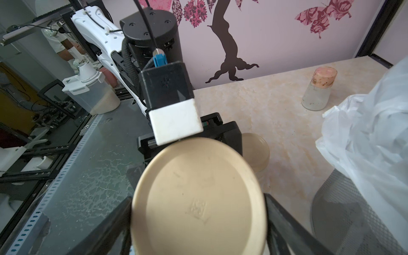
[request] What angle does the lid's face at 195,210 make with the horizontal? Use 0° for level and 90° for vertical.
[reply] 21 degrees
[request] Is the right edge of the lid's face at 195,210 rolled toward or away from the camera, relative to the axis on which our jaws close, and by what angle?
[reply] 7 degrees toward
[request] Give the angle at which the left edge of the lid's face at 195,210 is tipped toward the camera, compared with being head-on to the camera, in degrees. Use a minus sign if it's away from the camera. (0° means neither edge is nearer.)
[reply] -8
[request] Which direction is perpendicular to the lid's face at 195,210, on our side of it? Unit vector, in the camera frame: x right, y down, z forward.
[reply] [-0.08, -0.34, -0.94]
